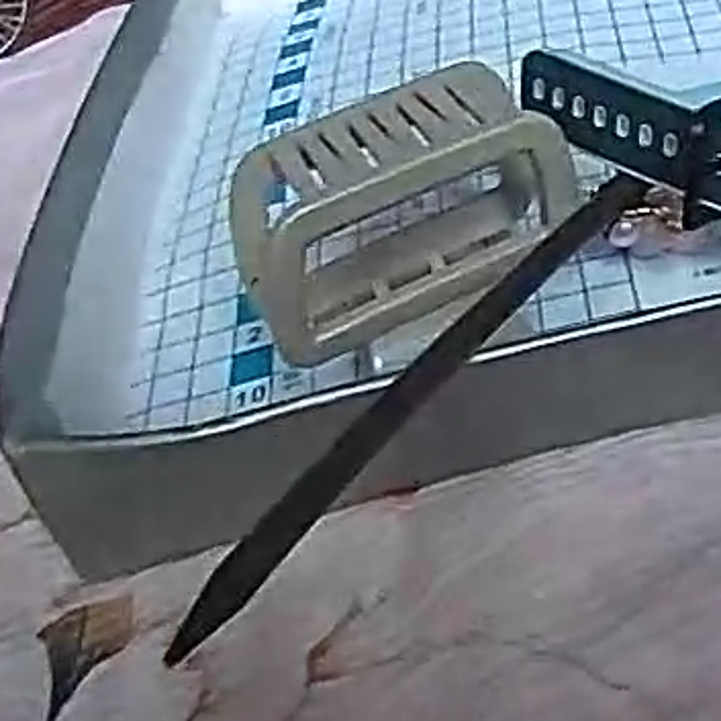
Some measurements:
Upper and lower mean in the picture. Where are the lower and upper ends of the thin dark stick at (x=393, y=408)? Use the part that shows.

(x=168, y=662) and (x=641, y=174)

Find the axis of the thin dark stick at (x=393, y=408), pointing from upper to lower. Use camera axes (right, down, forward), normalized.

(-0.55, 0.49, -0.68)

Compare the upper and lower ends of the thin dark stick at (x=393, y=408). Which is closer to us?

lower

